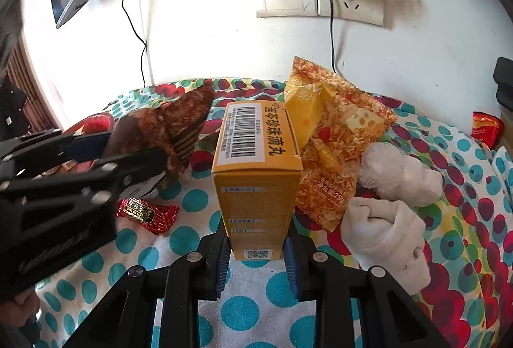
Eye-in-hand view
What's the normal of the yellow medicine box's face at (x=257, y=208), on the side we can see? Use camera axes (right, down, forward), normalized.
(0.00, 0.72, -0.69)

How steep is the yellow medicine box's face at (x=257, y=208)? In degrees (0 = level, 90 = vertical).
87 degrees.

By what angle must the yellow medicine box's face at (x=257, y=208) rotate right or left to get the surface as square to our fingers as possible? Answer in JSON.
{"turn": "none", "degrees": 0}

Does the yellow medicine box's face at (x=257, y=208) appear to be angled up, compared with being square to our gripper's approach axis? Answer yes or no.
No.

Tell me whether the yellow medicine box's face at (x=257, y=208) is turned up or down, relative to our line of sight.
Down.

